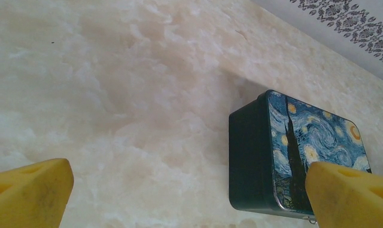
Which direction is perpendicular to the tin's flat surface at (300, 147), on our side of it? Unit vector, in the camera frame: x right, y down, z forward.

(0.47, -0.33, -0.82)

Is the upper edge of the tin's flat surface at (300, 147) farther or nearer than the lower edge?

Farther.

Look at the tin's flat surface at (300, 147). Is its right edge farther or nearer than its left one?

Farther.

